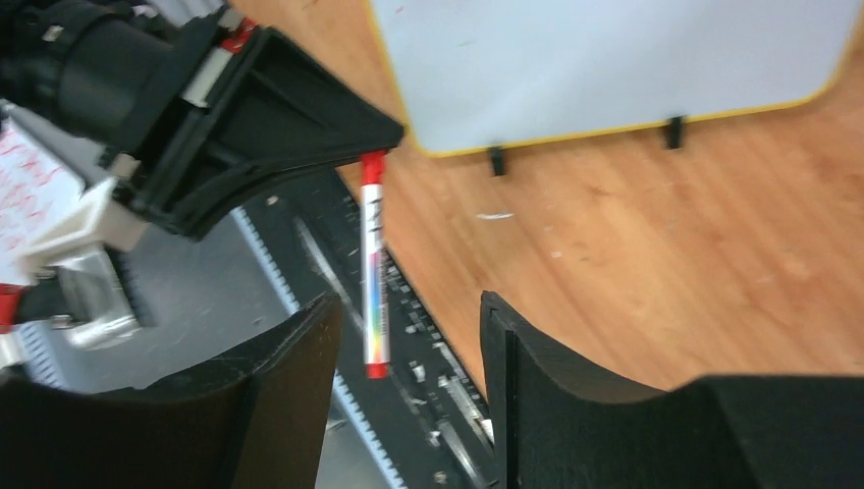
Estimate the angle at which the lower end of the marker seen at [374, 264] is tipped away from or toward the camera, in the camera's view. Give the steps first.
Ends: lower [377, 378]; upper [370, 152]
Axis, upper to lower (right, down, forward): [0.05, 0.99, -0.11]
Result: toward by 4 degrees
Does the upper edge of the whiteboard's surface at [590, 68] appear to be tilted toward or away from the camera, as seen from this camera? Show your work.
Normal (right, down, forward): [-0.09, 0.76, -0.65]
Result: toward
